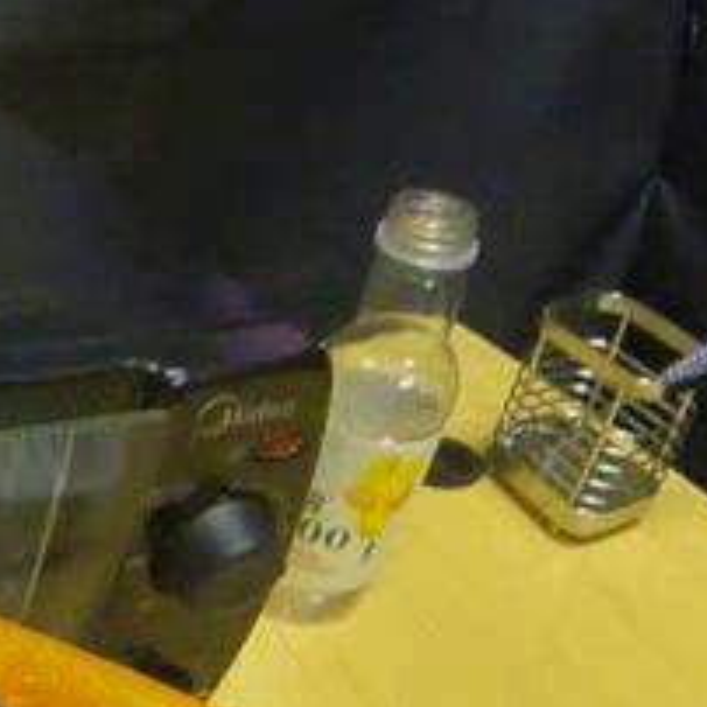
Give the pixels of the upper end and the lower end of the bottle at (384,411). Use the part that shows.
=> (434,190) and (306,625)
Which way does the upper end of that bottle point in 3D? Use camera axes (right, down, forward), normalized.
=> (0.20, -0.92, -0.33)
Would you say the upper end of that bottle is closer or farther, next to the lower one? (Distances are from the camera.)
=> Closer
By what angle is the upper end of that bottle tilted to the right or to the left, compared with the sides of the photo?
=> Right by 16 degrees
